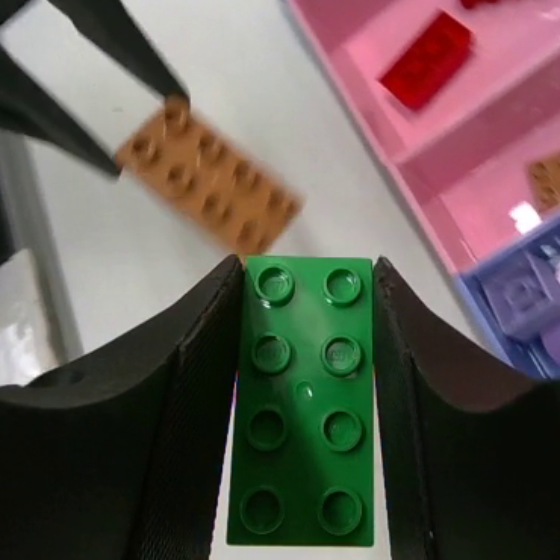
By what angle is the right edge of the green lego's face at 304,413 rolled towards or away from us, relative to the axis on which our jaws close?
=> away by 1°
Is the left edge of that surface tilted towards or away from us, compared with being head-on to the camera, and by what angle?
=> away by 2°
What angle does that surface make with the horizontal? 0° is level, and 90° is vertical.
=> 29°
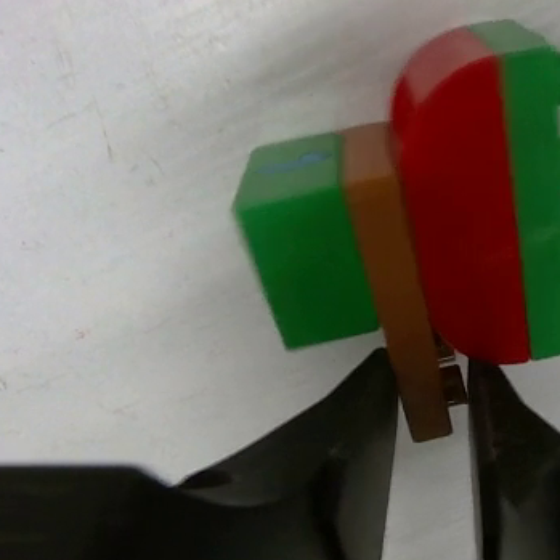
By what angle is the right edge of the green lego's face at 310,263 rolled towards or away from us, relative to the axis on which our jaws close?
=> away by 10°
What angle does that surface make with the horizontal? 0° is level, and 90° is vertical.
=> 1°
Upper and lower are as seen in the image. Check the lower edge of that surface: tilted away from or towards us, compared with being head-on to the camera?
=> away
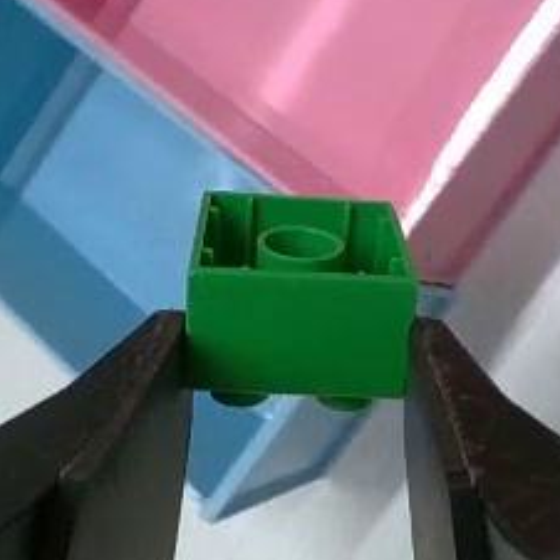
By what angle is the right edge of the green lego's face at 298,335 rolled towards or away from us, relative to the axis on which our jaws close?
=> away by 1°
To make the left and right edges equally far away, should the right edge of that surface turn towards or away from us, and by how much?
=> turn it away from us by 2°
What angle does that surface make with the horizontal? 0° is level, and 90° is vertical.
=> 31°
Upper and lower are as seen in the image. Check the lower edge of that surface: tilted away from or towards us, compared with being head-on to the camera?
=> away
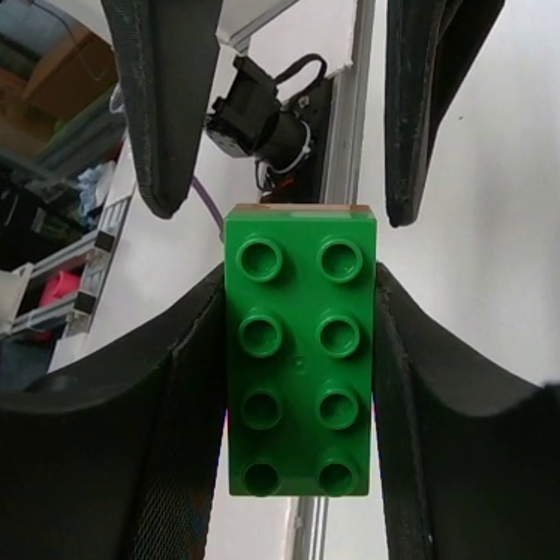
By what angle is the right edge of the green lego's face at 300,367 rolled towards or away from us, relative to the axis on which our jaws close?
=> 0°
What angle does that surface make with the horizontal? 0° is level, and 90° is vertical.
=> 57°
